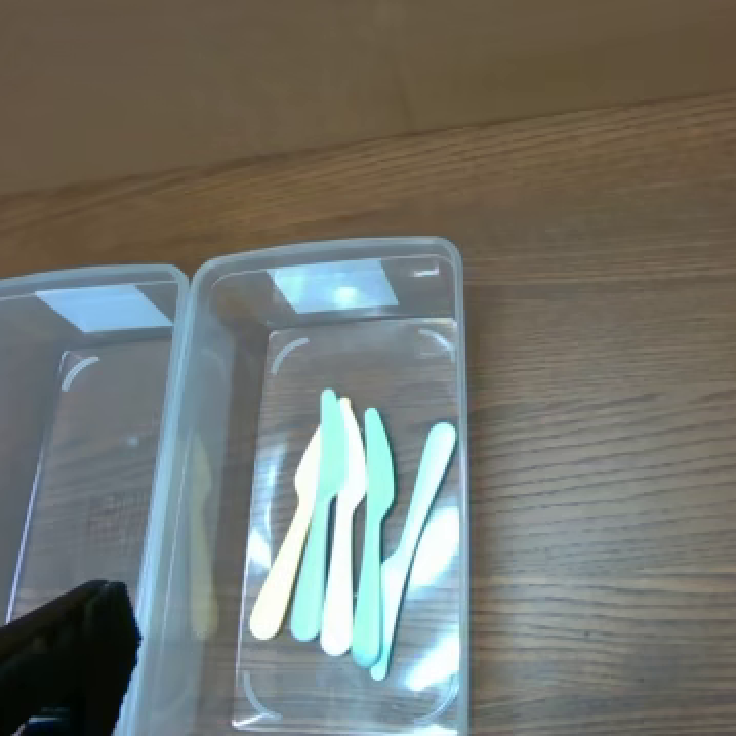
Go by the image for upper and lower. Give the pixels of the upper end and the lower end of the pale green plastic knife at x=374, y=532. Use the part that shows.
x=383, y=409 and x=364, y=667
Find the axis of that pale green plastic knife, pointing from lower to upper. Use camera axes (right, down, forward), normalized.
(0.08, -0.93, 0.35)
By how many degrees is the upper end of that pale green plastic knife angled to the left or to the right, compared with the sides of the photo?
4 deg to the right.
